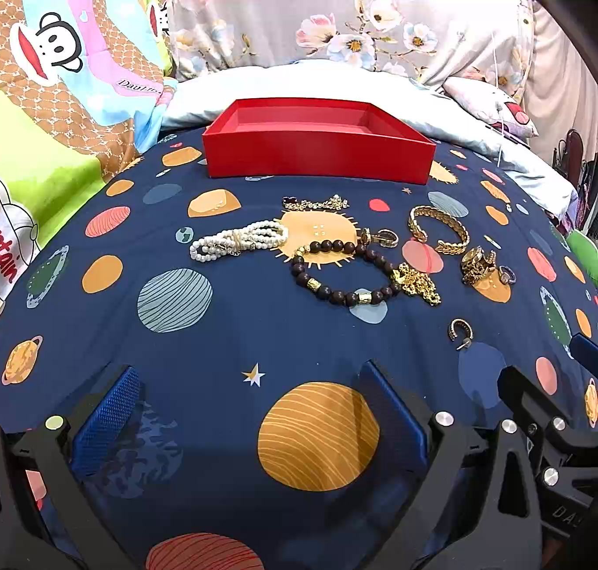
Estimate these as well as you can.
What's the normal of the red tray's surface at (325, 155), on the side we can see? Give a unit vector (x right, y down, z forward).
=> [0.05, 0.76, -0.65]
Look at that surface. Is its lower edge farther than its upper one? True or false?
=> True
